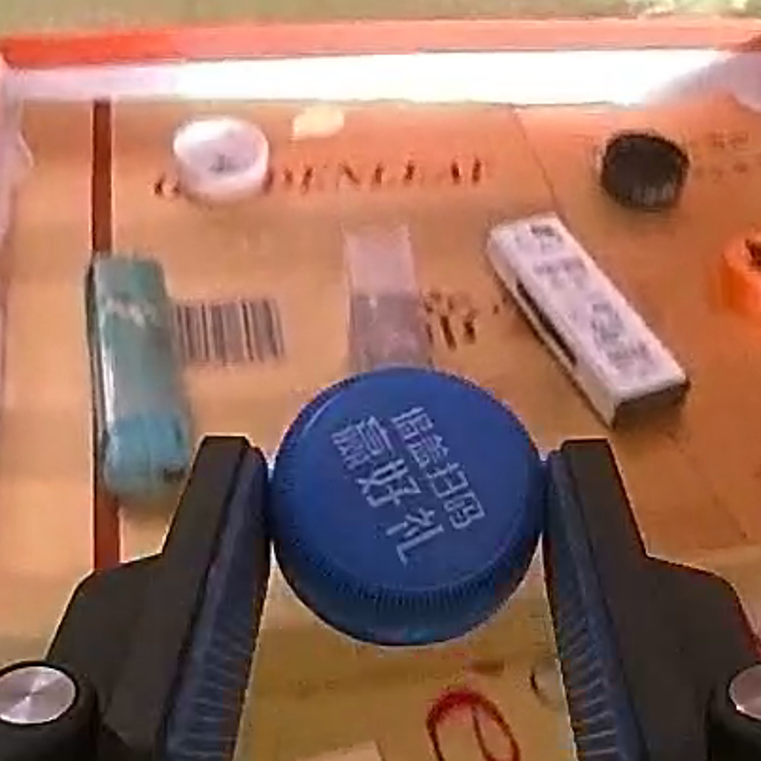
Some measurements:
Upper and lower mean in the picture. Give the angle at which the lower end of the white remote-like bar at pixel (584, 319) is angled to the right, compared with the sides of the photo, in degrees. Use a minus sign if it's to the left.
39

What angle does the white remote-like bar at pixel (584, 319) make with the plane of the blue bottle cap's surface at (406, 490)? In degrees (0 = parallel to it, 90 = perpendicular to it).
15 degrees.

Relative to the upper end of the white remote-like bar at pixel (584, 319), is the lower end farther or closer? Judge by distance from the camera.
Closer.

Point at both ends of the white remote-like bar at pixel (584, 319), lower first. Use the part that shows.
(665, 420) and (503, 218)

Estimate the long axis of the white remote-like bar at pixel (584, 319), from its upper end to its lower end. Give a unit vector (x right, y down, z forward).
[0.40, 0.68, -0.61]

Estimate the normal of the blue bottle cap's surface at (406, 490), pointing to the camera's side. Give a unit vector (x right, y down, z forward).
[-0.01, -0.43, -0.90]

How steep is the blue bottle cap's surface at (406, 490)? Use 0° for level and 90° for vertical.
17 degrees.

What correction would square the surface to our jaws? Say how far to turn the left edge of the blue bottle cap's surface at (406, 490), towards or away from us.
0 degrees.

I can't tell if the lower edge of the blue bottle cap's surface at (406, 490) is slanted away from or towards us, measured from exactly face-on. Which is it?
Towards.

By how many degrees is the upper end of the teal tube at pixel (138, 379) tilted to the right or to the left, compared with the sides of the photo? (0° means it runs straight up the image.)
Left by 5 degrees.

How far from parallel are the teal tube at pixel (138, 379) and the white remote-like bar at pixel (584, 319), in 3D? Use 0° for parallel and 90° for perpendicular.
12 degrees.

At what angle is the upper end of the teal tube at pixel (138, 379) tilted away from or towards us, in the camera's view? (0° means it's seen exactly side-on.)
Away by 46 degrees.

